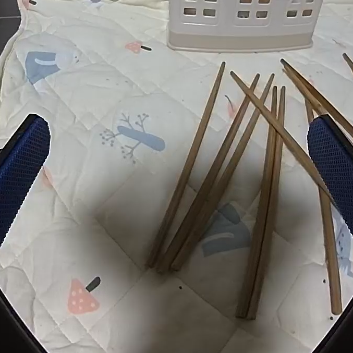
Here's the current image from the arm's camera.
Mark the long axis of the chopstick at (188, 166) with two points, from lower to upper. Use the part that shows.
(148, 266) and (224, 61)
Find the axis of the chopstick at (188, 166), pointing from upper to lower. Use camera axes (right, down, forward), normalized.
x=-0.31, y=0.82, z=-0.48
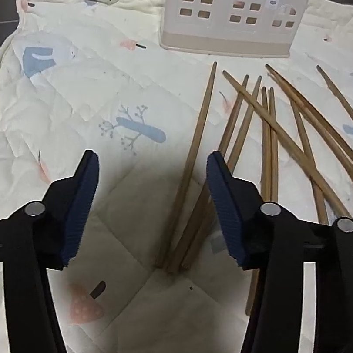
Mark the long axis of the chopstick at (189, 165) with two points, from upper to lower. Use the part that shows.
(215, 61) and (157, 267)
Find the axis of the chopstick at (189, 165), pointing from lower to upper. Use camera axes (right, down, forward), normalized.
x=0.25, y=-0.82, z=0.52
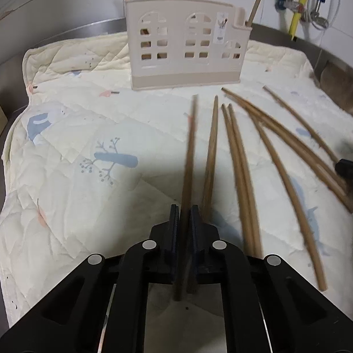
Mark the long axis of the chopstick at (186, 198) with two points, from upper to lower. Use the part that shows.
(194, 95) and (177, 301)
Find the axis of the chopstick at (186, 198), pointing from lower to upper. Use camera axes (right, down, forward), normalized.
x=0.10, y=-0.82, z=0.56
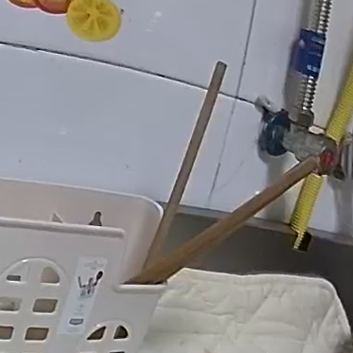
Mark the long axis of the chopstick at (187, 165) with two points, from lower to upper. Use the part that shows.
(147, 268) and (222, 61)
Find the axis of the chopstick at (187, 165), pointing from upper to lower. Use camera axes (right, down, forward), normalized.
x=-0.38, y=0.93, z=0.00
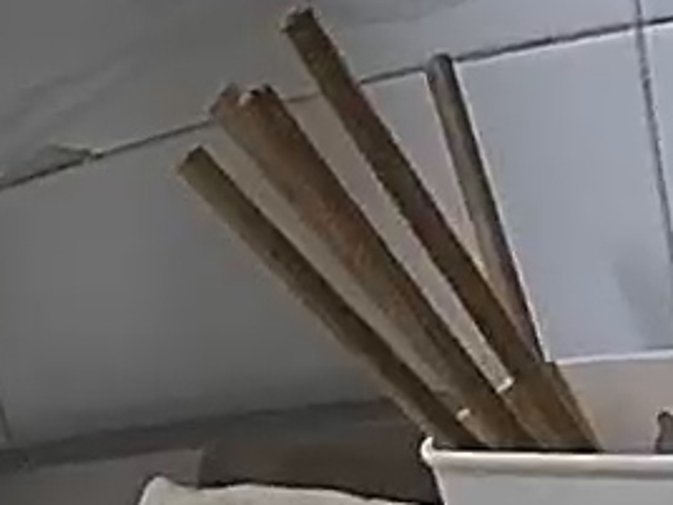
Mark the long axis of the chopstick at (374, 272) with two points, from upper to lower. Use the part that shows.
(231, 89) and (523, 454)
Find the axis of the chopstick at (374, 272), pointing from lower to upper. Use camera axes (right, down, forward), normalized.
x=-0.62, y=-0.74, z=-0.25
